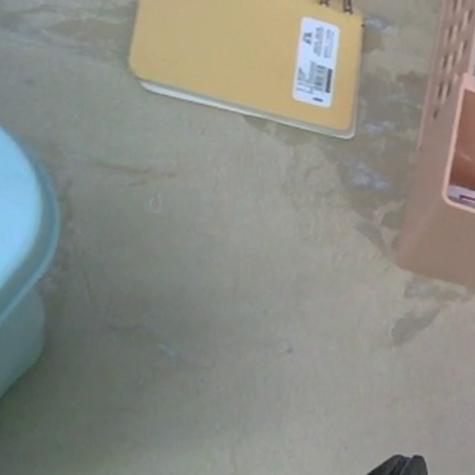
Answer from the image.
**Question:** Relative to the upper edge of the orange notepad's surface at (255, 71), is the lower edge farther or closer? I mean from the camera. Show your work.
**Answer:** Normal (right, down, forward): (-0.01, -0.30, -0.95)
Result: Closer

